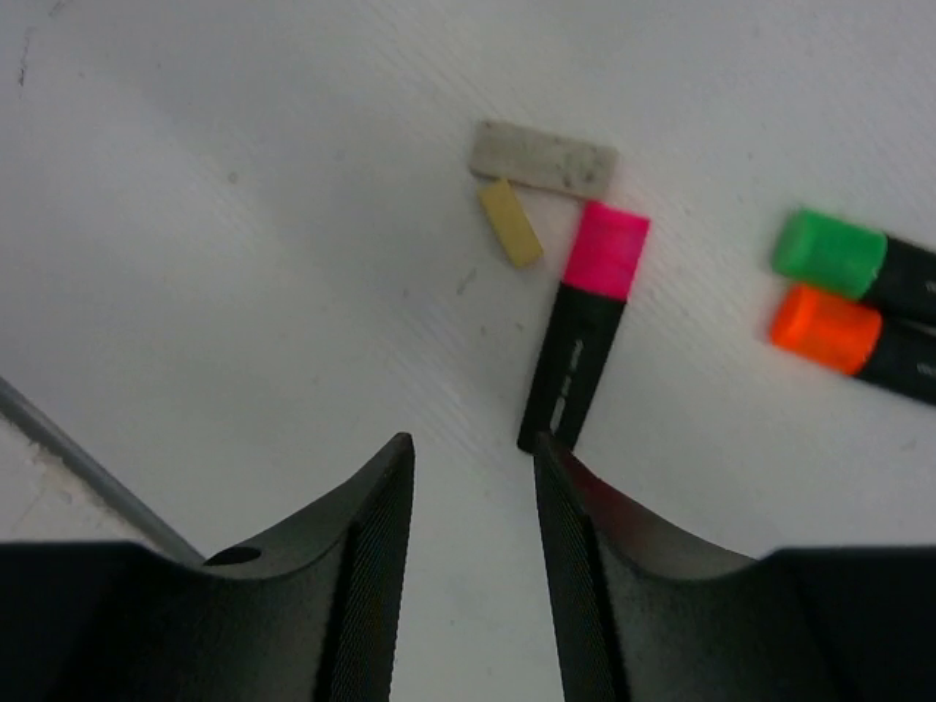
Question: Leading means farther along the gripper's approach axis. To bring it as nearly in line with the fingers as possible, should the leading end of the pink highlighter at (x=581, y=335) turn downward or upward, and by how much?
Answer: Turn it downward by 56°.

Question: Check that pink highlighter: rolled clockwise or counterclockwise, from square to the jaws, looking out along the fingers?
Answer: Clockwise.

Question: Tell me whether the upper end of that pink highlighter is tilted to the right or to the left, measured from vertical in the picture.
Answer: To the right.

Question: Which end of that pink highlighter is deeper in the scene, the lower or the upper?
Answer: The lower end.

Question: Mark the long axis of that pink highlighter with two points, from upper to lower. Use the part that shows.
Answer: (x=617, y=207) and (x=546, y=458)

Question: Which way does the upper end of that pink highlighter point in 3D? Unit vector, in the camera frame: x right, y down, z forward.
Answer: [0.22, -0.94, -0.26]

